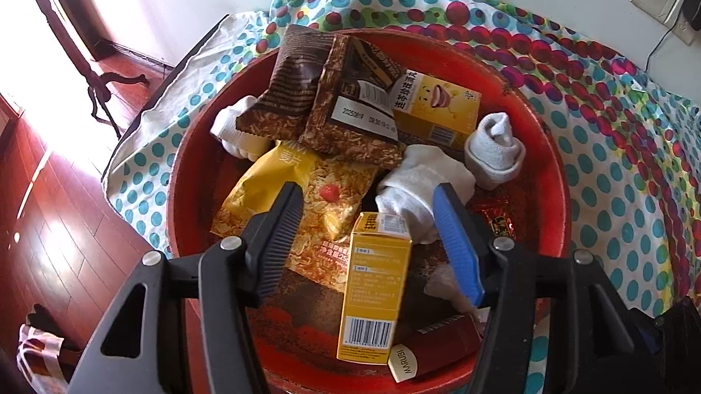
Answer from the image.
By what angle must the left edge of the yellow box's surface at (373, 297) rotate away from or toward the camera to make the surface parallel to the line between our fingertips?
Turn it toward the camera by 4°

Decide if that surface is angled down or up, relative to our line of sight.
Down

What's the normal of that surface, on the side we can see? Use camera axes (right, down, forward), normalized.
(-0.11, 0.16, -0.98)

